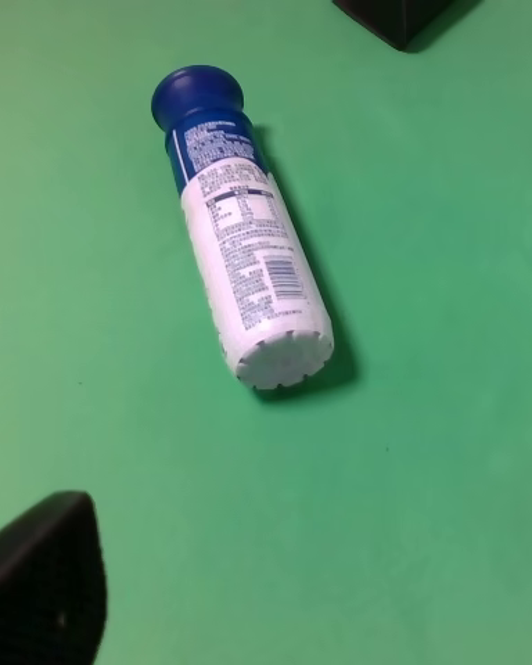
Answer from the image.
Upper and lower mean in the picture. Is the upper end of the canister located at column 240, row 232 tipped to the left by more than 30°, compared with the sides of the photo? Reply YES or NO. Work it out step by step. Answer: Ends: upper column 184, row 67; lower column 293, row 385
Result: NO
